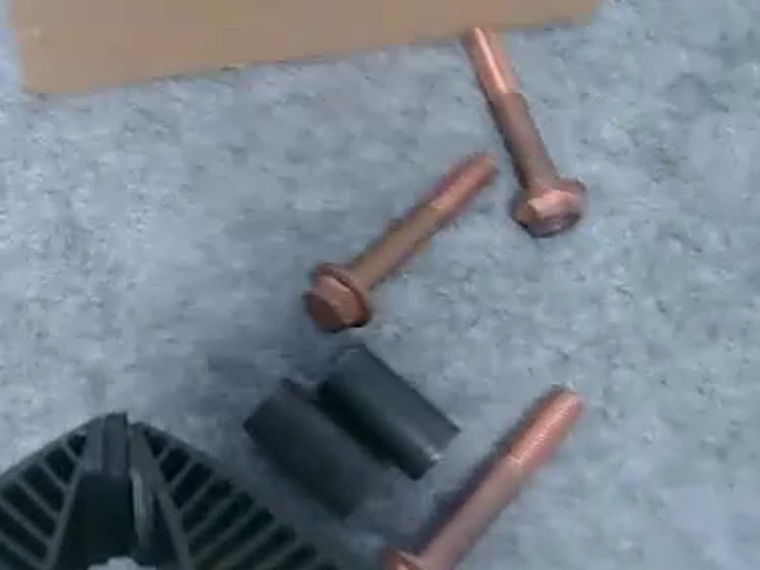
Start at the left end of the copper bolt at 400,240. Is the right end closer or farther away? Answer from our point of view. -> Farther away
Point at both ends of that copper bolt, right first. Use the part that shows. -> 492,156 and 314,320
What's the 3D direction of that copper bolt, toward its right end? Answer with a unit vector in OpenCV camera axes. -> x=0.59, y=-0.57, z=0.57
